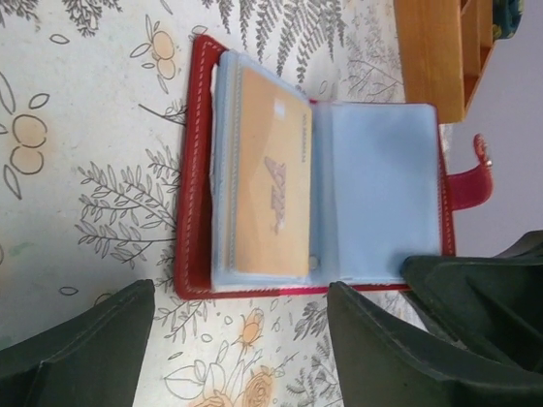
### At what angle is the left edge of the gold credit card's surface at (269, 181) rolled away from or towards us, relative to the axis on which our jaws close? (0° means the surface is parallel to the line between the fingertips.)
towards us by 45°

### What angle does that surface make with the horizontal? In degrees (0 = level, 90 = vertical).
11°

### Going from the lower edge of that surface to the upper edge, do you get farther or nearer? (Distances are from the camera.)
farther

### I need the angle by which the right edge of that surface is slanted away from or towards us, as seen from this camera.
away from us by 49°

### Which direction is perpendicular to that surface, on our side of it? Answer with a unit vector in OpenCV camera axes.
x=0.75, y=-0.09, z=-0.65

